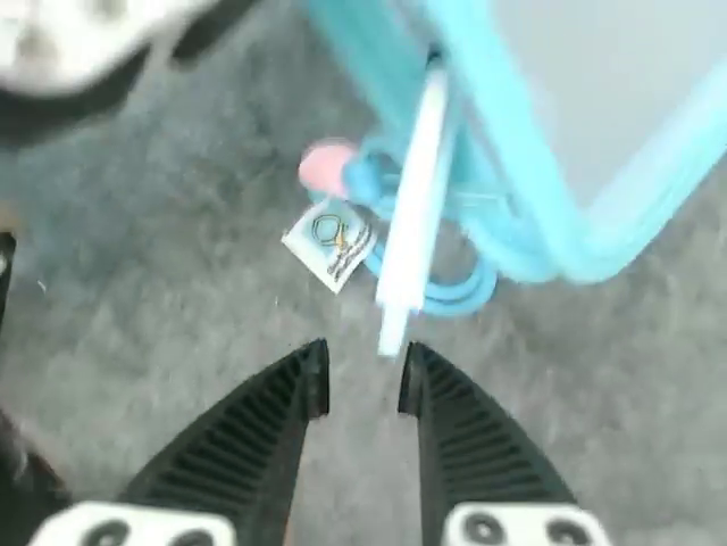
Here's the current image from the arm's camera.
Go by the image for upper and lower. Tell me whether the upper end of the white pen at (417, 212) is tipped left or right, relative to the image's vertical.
Right.
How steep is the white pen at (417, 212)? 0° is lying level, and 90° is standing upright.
5 degrees.
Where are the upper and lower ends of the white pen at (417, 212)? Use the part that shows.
(445, 56) and (392, 356)
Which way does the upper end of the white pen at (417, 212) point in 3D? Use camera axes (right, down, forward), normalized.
(0.17, -0.98, -0.09)
